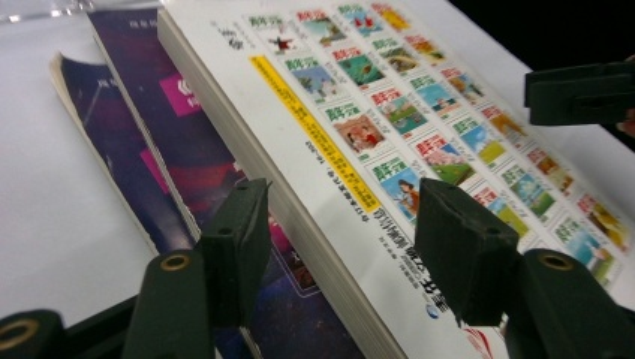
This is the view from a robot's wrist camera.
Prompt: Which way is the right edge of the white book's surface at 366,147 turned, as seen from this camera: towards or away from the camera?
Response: away from the camera

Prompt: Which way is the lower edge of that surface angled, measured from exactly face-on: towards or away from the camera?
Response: towards the camera

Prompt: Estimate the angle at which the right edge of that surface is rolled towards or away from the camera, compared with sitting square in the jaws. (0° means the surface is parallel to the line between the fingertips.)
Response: away from the camera by 18°

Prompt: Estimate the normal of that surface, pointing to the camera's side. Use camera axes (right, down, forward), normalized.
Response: [0.31, -0.53, -0.79]

